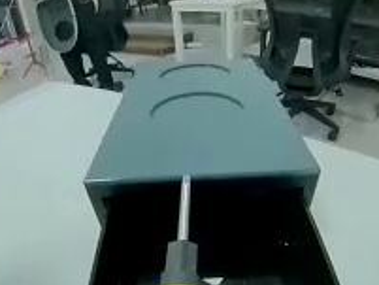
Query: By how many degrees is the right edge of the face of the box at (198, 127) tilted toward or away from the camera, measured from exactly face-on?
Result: 5 deg toward
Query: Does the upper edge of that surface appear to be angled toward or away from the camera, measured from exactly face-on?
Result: away
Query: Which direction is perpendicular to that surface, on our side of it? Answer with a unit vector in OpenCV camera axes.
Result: x=-0.06, y=-0.84, z=-0.53
